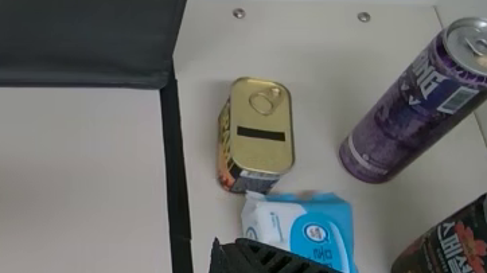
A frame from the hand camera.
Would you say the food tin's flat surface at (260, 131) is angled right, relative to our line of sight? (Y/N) Y
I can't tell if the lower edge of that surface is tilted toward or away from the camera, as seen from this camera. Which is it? Toward
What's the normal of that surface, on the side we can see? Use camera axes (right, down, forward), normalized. x=0.27, y=-0.55, z=-0.79
